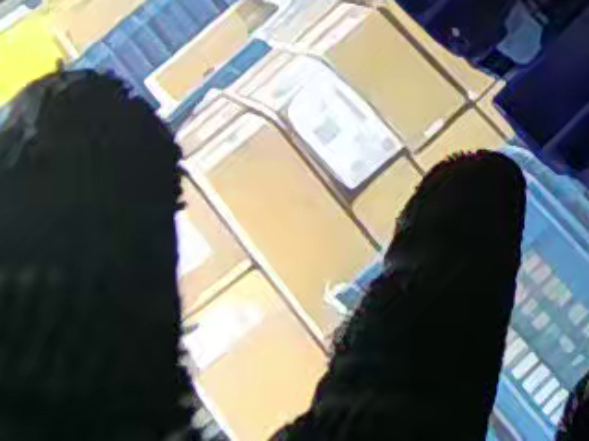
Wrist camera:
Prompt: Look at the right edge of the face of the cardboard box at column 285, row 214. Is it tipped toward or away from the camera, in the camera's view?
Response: toward

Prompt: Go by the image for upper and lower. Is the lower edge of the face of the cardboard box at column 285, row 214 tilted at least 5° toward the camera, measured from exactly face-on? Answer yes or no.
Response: yes

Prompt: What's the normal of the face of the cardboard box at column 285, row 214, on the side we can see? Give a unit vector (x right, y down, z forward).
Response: [-0.40, -0.26, -0.88]

